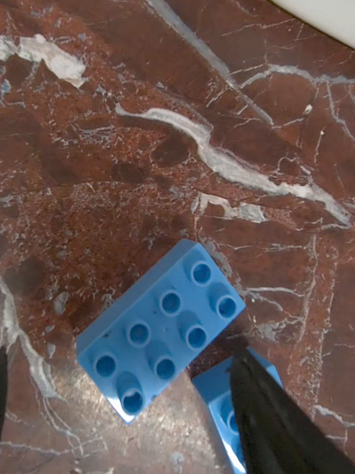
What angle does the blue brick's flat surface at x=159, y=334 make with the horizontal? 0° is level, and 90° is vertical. 2 degrees
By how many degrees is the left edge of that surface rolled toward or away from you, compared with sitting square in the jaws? 8 degrees toward
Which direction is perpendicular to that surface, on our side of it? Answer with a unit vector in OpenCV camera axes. [0.33, 0.05, -0.94]
